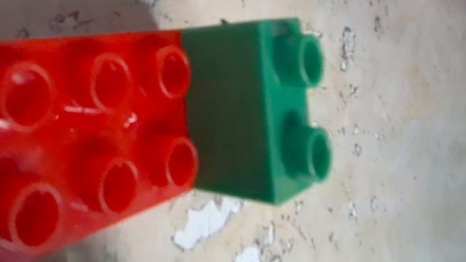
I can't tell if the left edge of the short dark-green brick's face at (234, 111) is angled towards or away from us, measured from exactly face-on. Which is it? away from us
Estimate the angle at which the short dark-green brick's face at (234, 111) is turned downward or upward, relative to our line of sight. 8° downward
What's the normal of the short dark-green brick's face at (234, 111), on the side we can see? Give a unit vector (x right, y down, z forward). [-0.38, 0.17, -0.91]
